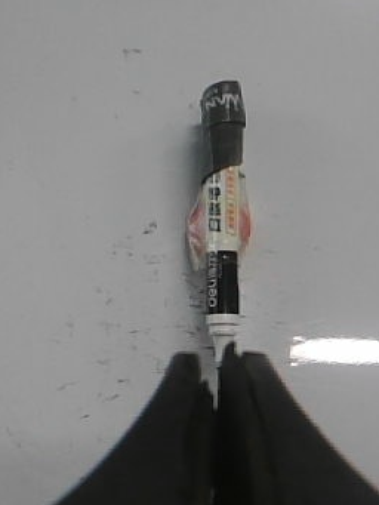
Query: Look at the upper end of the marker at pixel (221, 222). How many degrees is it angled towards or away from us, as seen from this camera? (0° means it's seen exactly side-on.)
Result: Away from us by 12°
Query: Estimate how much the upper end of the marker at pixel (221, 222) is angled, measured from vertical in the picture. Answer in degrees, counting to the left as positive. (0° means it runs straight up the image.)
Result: -2
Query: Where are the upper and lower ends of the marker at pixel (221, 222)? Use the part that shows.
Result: (226, 80) and (216, 362)
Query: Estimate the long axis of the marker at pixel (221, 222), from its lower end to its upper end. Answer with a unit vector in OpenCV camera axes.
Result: x=0.04, y=-0.99, z=0.15
